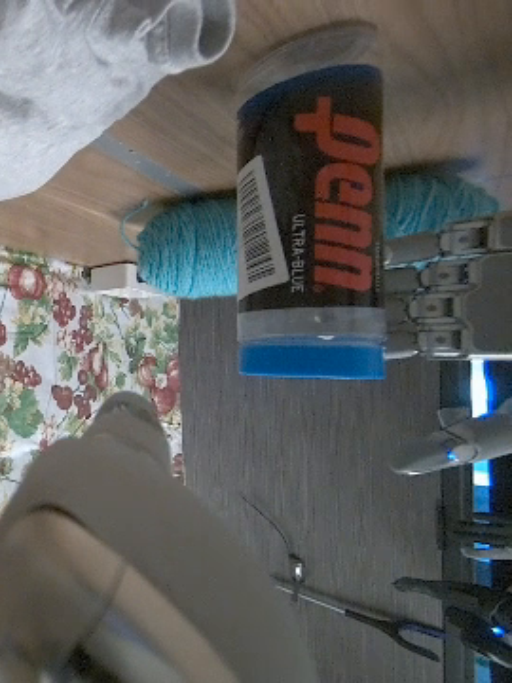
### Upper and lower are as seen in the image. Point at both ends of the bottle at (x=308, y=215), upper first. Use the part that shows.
(x=313, y=32) and (x=304, y=377)

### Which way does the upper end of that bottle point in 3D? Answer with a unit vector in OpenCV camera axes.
(0.01, -1.00, 0.04)

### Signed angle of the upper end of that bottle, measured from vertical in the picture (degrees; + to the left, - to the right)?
-1

